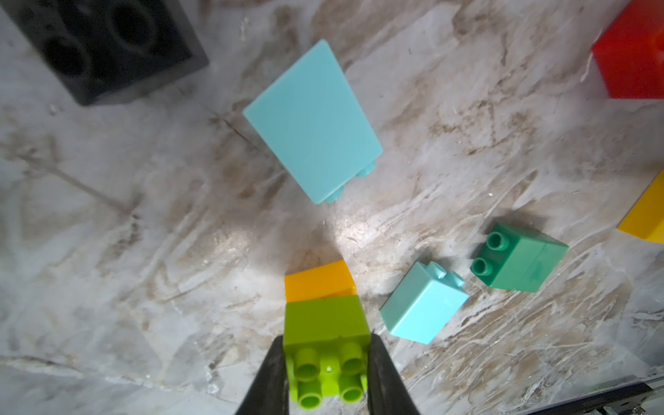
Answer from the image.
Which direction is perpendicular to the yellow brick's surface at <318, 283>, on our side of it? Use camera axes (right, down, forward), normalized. (-0.16, -0.87, -0.46)
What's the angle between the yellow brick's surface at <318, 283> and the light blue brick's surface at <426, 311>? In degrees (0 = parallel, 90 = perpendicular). 89 degrees
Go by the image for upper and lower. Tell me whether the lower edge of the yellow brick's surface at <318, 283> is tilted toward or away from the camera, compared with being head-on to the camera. Toward
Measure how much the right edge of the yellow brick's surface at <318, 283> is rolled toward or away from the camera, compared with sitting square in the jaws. 9 degrees toward
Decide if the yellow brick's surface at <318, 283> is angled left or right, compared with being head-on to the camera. Left
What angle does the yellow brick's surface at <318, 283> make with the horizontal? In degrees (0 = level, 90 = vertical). 89 degrees
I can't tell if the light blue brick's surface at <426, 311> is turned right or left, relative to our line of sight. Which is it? Right
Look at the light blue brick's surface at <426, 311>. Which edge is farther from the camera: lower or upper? Lower
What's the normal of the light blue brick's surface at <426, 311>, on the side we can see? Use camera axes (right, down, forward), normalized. (0.21, 0.41, -0.89)
